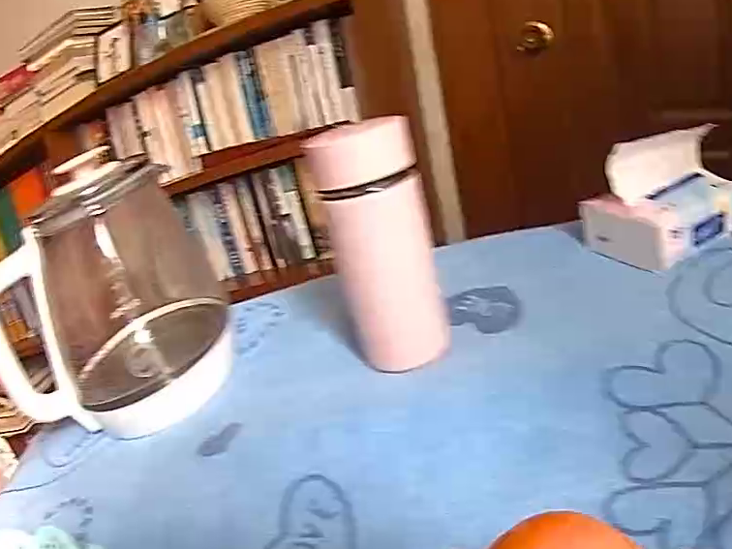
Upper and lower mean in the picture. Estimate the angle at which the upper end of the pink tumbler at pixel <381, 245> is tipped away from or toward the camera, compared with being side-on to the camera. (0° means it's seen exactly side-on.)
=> Toward the camera by 19°.
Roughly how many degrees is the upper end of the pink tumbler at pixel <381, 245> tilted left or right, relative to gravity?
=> Right by 1°.
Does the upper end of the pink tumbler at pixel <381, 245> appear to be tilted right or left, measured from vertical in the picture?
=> Left.
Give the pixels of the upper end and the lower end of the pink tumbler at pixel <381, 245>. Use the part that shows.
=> <357, 121> and <411, 369>
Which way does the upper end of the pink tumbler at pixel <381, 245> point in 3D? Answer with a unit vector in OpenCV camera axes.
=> x=-0.24, y=-0.91, z=-0.34
